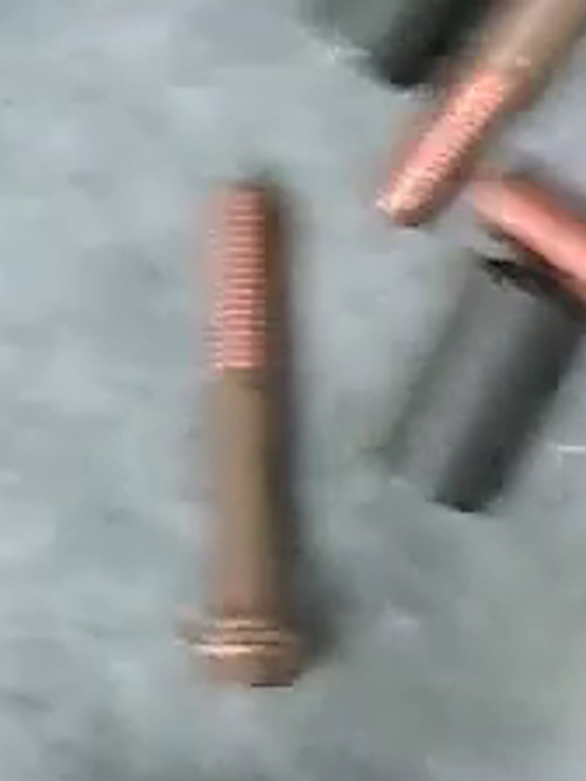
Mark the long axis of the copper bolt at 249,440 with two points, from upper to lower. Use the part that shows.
247,181 and 253,685
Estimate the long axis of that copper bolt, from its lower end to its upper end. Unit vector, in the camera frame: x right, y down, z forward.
[0.05, -0.99, 0.09]
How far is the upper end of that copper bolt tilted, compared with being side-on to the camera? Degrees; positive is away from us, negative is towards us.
4
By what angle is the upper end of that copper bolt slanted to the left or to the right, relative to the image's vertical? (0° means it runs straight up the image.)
1° left
